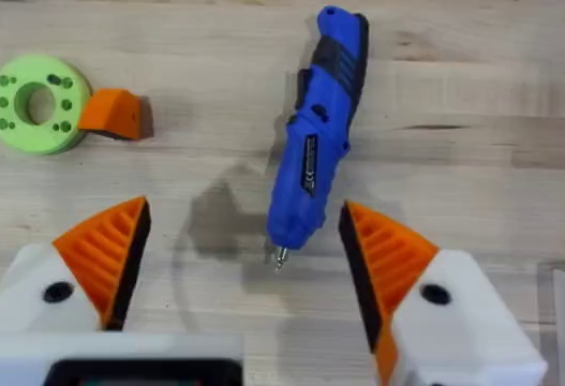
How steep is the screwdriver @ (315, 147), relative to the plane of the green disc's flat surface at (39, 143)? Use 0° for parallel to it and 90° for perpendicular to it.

3°

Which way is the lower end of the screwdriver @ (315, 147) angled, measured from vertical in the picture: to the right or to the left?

left

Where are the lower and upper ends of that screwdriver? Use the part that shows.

(279, 271) and (354, 10)

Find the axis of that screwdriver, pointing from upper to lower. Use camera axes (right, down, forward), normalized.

x=-0.27, y=0.96, z=-0.02

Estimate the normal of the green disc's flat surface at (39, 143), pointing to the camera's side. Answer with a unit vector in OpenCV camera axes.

x=0.08, y=0.05, z=-1.00

